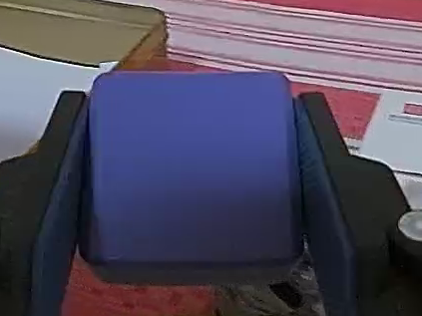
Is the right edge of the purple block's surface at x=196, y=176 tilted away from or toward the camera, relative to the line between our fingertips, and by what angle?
0 degrees

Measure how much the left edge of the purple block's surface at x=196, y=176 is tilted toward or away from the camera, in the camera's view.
1 degree toward

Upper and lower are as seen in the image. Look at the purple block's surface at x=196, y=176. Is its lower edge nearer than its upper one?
Yes

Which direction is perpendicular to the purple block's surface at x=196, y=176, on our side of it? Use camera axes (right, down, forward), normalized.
x=0.04, y=-0.34, z=-0.94

